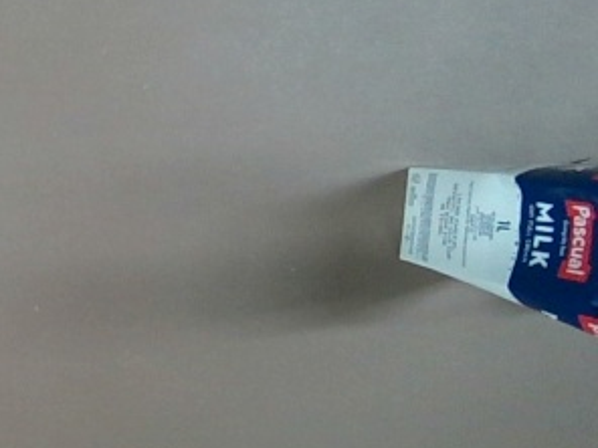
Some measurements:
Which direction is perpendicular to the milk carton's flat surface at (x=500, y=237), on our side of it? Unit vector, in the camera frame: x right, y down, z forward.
[-0.88, -0.06, -0.47]
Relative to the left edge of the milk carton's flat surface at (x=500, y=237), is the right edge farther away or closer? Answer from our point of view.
closer
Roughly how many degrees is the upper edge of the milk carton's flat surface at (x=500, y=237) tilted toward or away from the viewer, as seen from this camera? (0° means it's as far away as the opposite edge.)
away by 5°
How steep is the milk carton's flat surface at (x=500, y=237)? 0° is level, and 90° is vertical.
86°
